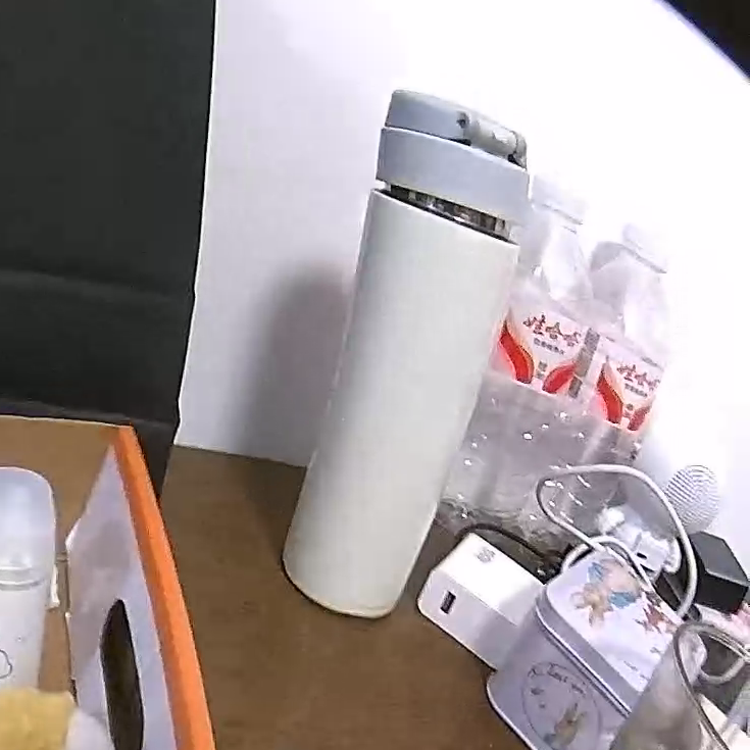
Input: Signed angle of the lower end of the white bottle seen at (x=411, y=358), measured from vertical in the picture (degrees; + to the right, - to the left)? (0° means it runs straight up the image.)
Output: -12
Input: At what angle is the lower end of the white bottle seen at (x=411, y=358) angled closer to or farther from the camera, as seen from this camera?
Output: 16° farther
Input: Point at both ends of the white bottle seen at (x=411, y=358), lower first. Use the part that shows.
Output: (x=340, y=613) and (x=448, y=102)
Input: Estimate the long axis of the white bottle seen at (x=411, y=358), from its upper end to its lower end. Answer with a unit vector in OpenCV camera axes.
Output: [-0.25, 0.93, 0.29]
